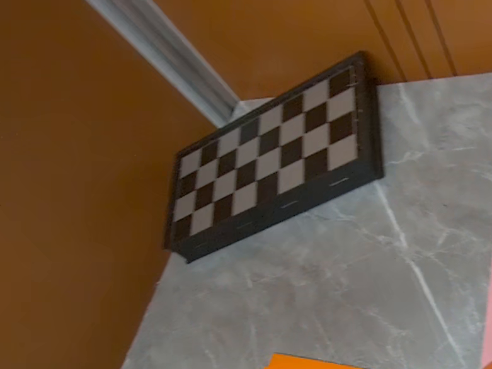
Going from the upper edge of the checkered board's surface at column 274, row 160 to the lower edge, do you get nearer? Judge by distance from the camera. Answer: yes
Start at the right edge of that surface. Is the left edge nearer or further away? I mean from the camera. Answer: further away
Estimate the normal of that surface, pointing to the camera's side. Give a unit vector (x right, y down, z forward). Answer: x=-0.66, y=-0.56, z=-0.50
